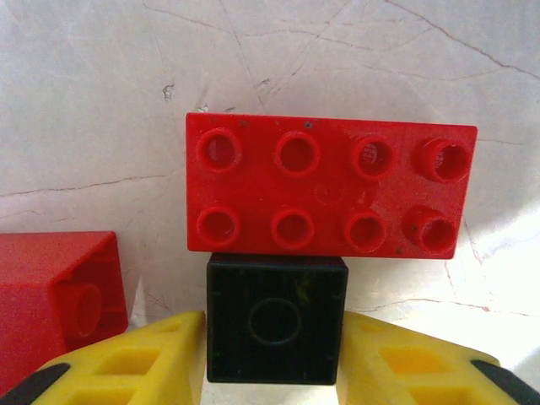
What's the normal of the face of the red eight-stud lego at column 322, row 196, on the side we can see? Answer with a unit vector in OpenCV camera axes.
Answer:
x=0.03, y=0.20, z=-0.98
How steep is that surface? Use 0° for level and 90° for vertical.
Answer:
2 deg
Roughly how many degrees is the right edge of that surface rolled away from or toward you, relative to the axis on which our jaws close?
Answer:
1 deg away from me
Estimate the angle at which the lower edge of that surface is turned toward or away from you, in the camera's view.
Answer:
10 deg away from me
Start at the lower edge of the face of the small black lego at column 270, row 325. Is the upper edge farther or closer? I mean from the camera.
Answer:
closer
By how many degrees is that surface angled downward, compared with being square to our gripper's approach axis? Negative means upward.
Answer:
-14
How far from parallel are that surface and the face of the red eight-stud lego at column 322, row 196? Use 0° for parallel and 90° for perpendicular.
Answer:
1 deg
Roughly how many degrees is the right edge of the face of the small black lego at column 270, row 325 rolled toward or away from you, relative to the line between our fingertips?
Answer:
0 deg
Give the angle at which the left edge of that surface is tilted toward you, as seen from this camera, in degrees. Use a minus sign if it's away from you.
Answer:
1
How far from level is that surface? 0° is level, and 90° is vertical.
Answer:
2 deg
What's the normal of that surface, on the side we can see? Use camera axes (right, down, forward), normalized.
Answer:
x=0.01, y=0.20, z=-0.98
